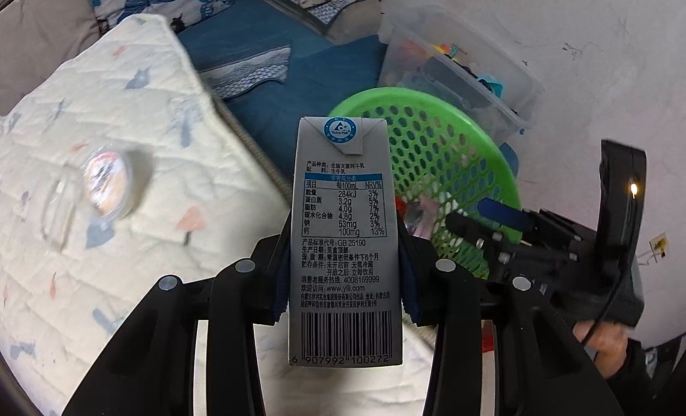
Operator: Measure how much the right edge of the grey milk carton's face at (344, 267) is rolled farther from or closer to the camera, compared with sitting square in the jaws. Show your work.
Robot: Normal (right, down, forward): [0.04, -0.34, -0.94]
Line between the fingertips: [1.00, 0.00, 0.02]
Result: Farther by 1 degree
